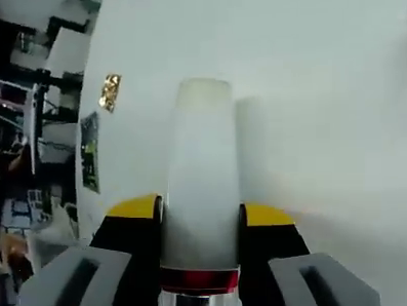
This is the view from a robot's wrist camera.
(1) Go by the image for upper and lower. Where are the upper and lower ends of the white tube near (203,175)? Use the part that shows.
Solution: (204,79) and (201,270)
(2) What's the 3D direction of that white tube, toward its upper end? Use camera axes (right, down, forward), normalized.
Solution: (0.01, -0.93, 0.36)
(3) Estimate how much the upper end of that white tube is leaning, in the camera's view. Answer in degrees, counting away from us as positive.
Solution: 18
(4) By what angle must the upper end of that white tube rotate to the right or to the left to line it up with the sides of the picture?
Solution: turn it 1° left
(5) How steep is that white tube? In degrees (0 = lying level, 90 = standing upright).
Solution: 16°
